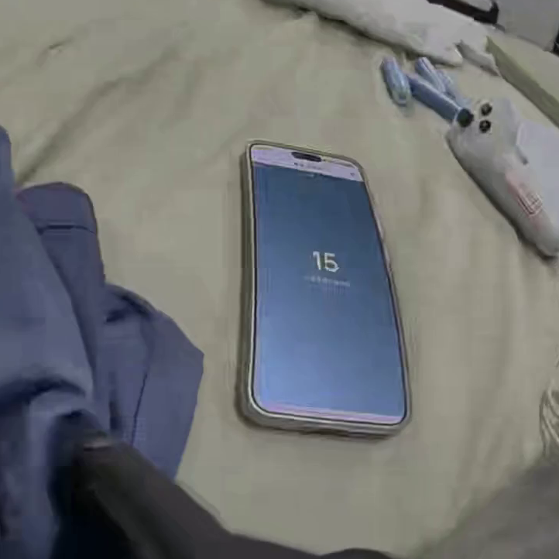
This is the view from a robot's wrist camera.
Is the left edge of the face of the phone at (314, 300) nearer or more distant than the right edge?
Nearer
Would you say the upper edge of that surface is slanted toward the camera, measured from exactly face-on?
Nope
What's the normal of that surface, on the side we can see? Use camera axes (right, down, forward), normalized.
x=0.33, y=-0.56, z=-0.76
